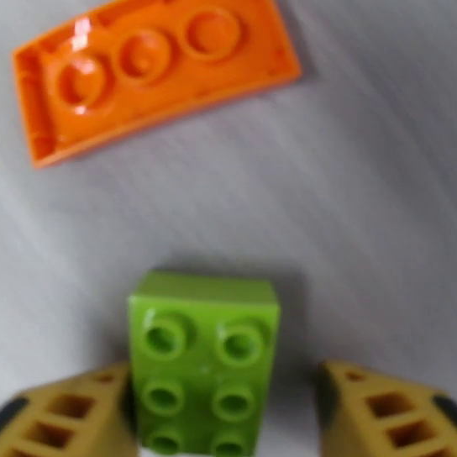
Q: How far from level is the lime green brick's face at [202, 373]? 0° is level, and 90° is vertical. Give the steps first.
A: Normal (right, down, forward): (0.00, 0.15, -0.99)
Up: (0.00, 0.18, -0.98)
Result: 2°
